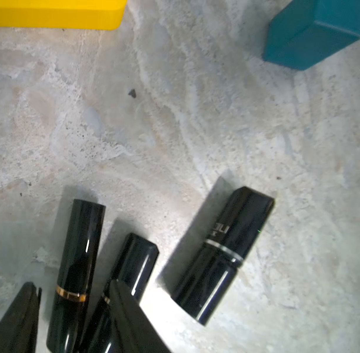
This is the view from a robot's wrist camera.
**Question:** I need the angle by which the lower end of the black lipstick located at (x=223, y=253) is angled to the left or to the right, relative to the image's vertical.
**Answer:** 29 degrees left

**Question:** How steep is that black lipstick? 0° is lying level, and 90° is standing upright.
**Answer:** 3 degrees

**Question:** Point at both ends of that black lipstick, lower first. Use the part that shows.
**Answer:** (x=188, y=314) and (x=258, y=191)

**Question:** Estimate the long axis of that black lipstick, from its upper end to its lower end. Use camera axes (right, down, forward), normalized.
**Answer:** (-0.46, 0.84, -0.28)

